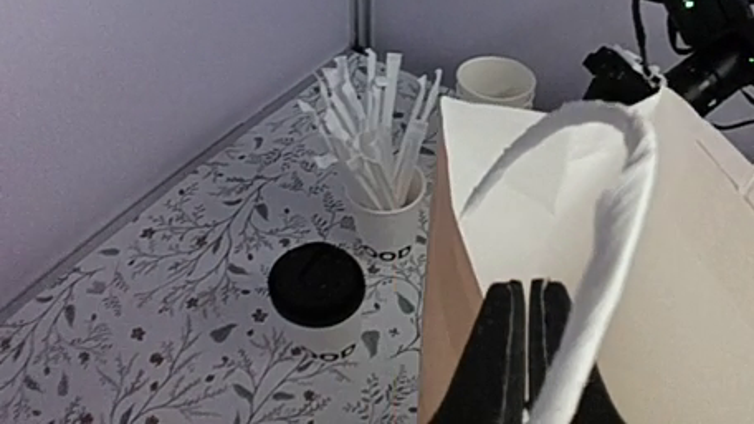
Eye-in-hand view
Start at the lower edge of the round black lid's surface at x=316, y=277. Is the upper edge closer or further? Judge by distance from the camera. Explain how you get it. Normal (right, down, forward): (-0.01, -0.66, -0.75)
Result: Further
